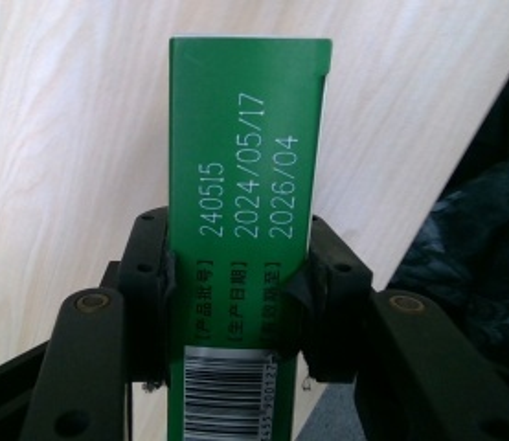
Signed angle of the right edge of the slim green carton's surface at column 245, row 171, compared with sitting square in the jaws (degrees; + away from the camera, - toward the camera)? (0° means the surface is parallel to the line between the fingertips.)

-3

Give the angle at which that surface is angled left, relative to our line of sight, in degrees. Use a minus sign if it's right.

-5

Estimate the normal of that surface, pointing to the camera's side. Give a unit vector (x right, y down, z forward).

x=0.10, y=0.25, z=-0.96

